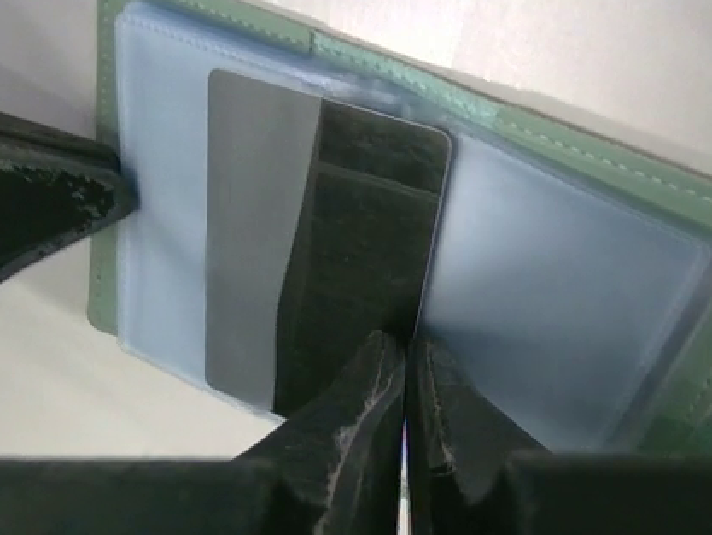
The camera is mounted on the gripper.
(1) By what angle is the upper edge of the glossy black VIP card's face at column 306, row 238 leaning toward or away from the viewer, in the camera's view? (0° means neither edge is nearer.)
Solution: toward by 23°
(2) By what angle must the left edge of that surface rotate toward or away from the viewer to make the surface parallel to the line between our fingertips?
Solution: turn it toward the viewer by 23°
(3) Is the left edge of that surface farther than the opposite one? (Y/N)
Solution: Y
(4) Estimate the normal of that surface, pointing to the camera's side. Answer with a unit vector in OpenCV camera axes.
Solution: x=-0.47, y=0.37, z=-0.80
